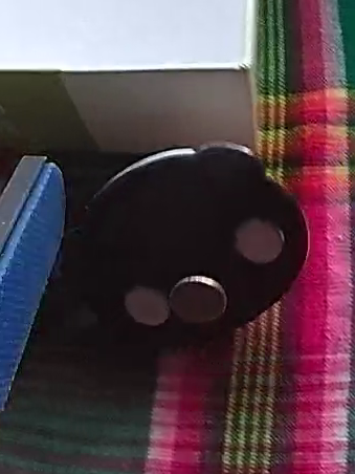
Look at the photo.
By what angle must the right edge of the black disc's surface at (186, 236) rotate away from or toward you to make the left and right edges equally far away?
Turn it away from me by 2 deg.
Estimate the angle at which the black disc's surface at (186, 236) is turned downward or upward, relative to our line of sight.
Down by 25 deg.
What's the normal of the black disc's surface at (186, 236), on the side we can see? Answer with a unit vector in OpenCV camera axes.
[-0.05, 0.42, -0.91]
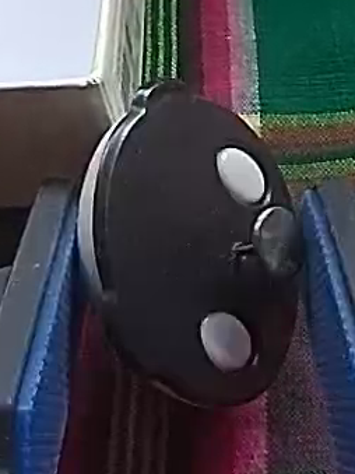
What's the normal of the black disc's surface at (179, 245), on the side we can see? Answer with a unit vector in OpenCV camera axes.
[0.57, -0.22, -0.79]
